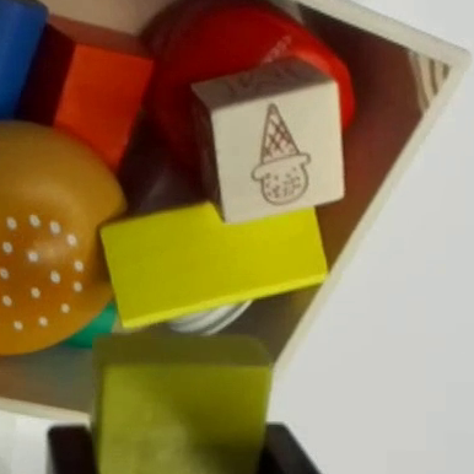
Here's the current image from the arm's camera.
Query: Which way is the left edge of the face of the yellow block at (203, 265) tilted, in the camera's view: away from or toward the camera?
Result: toward
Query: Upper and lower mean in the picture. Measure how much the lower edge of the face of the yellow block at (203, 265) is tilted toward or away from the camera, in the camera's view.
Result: away by 3°
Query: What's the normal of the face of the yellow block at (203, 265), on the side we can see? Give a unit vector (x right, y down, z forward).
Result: x=0.30, y=0.01, z=-0.96
